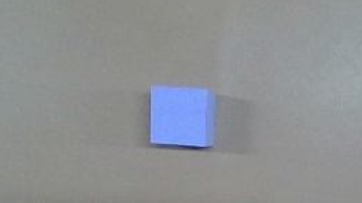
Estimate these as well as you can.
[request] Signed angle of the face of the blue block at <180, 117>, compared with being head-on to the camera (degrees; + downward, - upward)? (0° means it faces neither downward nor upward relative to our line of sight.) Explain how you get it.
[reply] Normal (right, down, forward): x=-0.23, y=-0.05, z=-0.97
Result: -1
